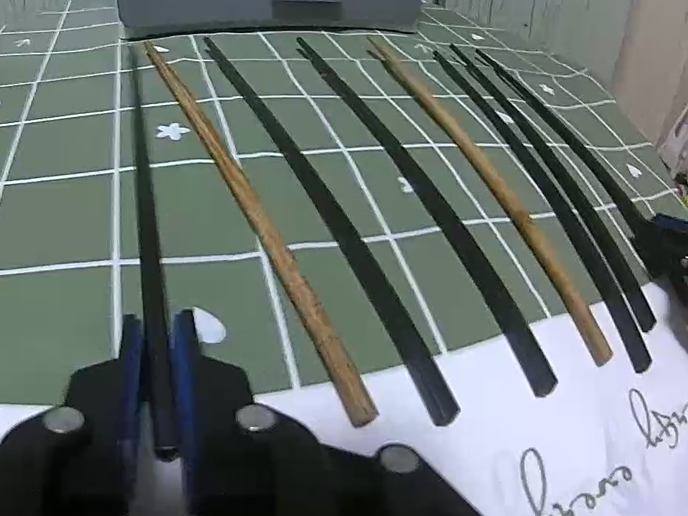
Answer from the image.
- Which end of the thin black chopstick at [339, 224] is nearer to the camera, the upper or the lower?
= Lower
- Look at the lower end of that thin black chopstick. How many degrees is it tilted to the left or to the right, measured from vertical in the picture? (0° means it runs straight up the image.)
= Right by 32 degrees
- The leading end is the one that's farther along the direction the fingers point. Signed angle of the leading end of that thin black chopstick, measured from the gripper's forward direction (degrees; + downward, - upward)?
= -27
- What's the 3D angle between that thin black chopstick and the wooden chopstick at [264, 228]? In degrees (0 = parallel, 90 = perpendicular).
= 3 degrees
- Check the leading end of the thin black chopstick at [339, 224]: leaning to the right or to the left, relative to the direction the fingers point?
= Left
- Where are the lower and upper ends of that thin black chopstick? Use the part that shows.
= [449, 423] and [205, 37]
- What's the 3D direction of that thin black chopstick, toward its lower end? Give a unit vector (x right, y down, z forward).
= [0.44, 0.72, -0.54]
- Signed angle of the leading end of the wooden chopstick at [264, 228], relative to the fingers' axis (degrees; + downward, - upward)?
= -27
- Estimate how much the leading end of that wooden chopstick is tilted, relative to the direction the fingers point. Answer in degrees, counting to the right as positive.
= -15
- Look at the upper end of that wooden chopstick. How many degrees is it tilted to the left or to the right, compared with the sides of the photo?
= Left by 30 degrees
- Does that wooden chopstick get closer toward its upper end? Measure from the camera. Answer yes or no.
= No
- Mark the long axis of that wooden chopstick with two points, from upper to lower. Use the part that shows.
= [147, 41] and [368, 422]
